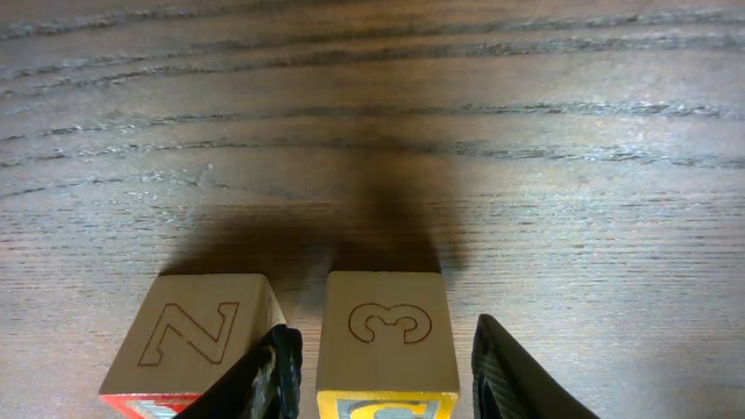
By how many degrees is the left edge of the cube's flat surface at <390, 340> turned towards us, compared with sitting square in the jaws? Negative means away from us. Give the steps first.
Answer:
Normal (right, down, forward): [0.02, -0.71, -0.71]
Line between the fingertips: [1.00, 0.01, 0.00]
Result: 1
